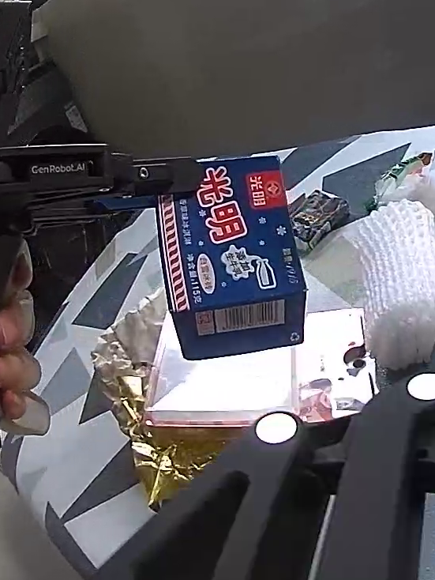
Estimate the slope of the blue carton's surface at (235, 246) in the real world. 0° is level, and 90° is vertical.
53°
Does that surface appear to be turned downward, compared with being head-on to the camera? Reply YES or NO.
NO
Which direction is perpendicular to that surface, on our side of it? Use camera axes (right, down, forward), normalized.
x=0.02, y=-0.25, z=-0.97
